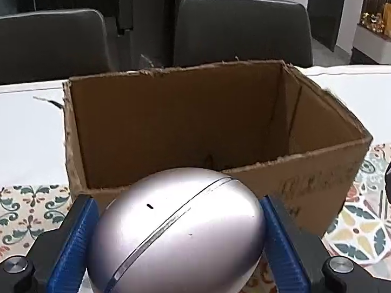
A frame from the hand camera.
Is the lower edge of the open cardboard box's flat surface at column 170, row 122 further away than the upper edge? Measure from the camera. Yep.
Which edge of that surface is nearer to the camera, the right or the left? The left edge.
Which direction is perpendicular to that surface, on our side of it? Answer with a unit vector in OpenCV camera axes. (0.32, 0.59, -0.74)
